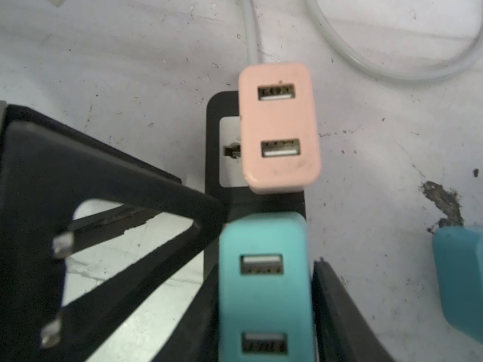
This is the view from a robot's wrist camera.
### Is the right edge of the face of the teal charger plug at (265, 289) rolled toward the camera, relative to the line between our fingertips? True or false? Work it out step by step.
Normal (right, down, forward): (-0.23, -0.05, -0.97)
Line between the fingertips: (1.00, 0.00, -0.09)
Result: True.

